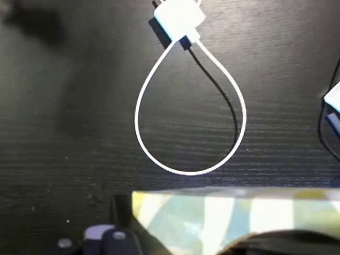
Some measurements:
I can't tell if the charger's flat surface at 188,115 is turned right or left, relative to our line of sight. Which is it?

Right.

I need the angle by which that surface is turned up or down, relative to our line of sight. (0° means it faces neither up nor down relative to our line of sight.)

Down by 2°.

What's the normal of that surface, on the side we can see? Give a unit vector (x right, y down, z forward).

x=0.14, y=0.06, z=-0.99

